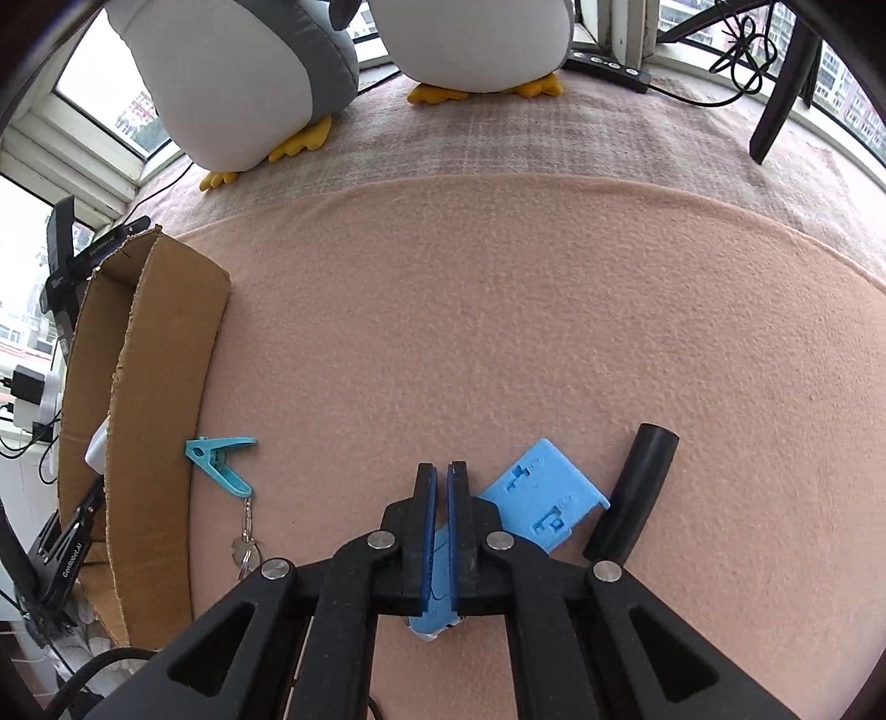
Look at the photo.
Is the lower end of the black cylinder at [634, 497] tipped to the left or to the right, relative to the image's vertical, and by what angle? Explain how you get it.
Ends: lower [600, 565]; upper [661, 427]
Result: To the left by 24°
